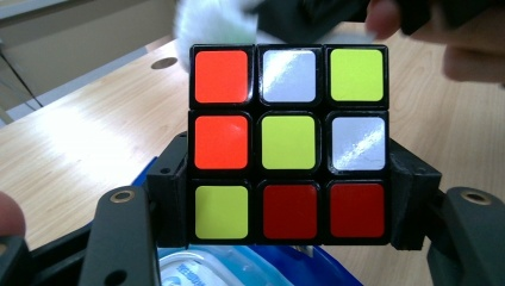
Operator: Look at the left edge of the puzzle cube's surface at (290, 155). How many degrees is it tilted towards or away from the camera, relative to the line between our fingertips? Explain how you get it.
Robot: Normal (right, down, forward): [-0.04, -0.03, -1.00]
Line between the fingertips: [1.00, 0.00, 0.00]
Result: Away from the camera by 2°.
